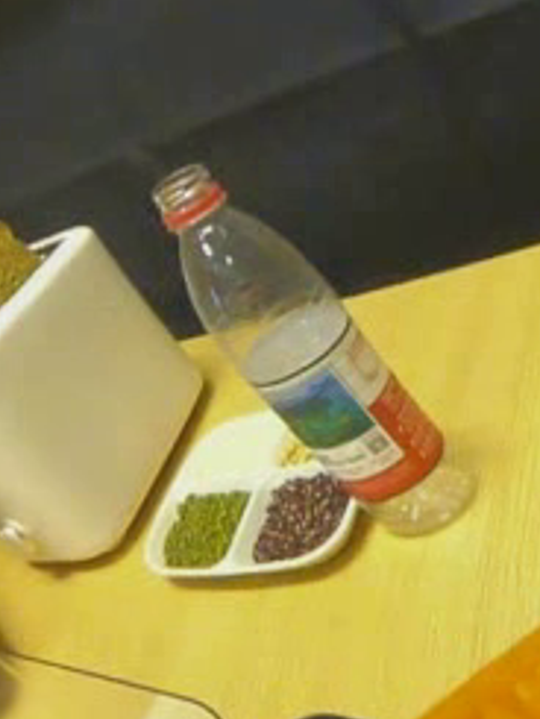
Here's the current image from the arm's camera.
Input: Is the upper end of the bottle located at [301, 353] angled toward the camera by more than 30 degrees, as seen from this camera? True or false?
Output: false
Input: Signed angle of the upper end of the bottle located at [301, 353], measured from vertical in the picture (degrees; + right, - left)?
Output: -38
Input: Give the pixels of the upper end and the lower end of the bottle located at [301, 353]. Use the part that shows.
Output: [176, 171] and [447, 523]
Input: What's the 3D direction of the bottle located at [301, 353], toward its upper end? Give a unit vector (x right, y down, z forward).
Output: [-0.56, -0.79, -0.25]
